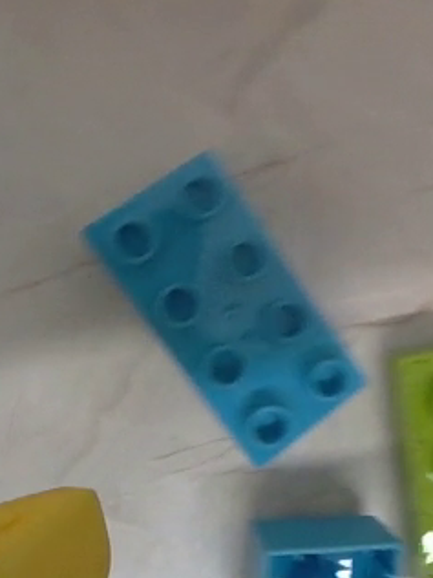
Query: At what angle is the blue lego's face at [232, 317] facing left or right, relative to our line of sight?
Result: 6 deg right
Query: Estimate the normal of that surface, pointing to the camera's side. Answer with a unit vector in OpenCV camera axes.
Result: x=0.09, y=0.04, z=-1.00
